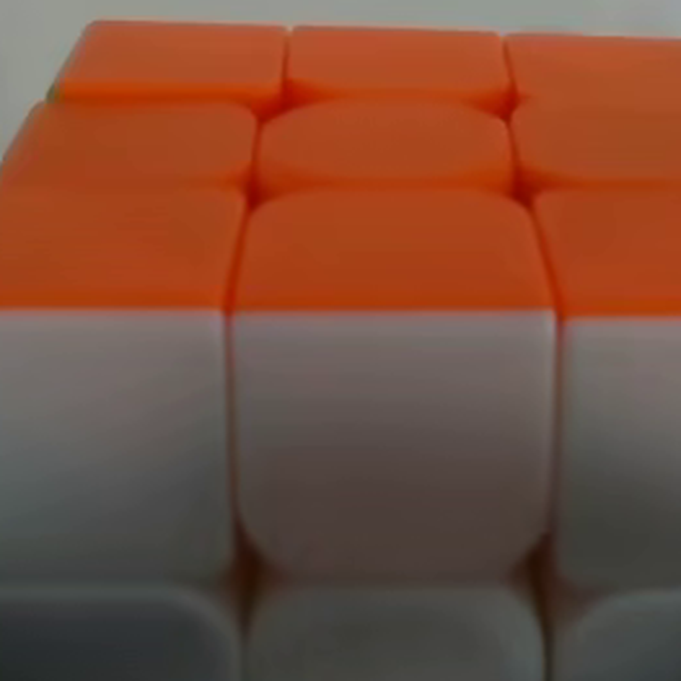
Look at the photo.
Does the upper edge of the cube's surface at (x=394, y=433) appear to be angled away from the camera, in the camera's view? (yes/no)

no

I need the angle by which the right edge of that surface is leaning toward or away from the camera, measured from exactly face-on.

3° away

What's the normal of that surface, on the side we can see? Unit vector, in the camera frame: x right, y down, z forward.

x=0.02, y=0.47, z=-0.88

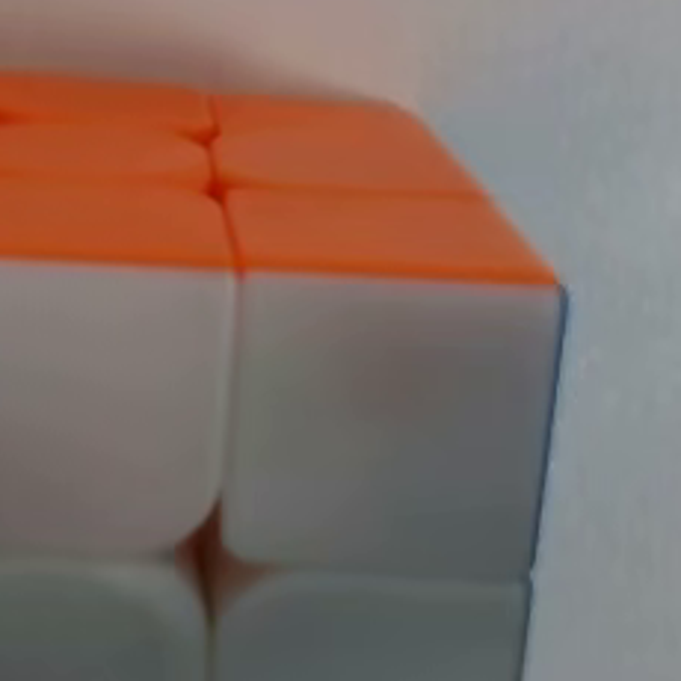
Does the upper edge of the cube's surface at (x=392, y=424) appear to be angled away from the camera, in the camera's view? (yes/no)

no

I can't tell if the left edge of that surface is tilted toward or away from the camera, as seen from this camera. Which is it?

toward

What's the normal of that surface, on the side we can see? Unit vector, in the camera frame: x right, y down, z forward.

x=0.15, y=0.25, z=-0.96

